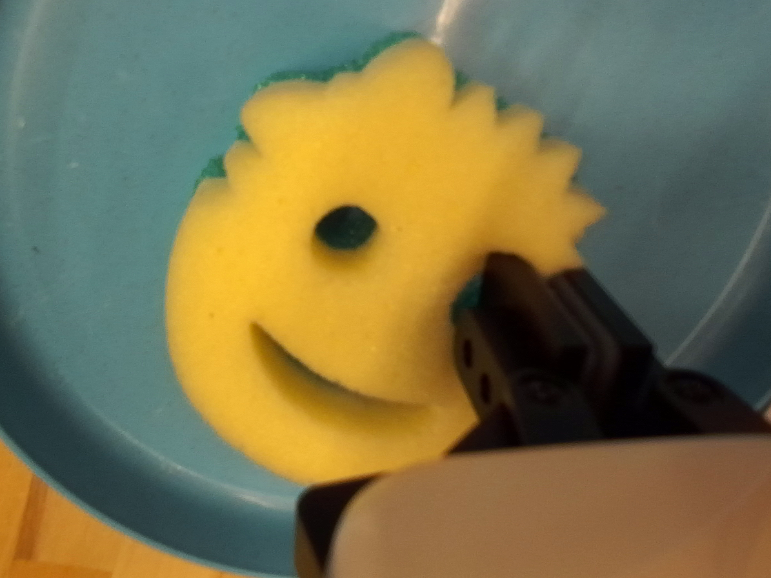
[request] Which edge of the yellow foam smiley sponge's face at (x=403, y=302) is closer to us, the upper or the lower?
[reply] upper
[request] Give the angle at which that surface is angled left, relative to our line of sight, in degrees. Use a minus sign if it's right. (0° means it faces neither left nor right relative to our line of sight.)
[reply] -10
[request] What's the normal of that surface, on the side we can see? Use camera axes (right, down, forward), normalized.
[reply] x=0.14, y=0.33, z=-0.93
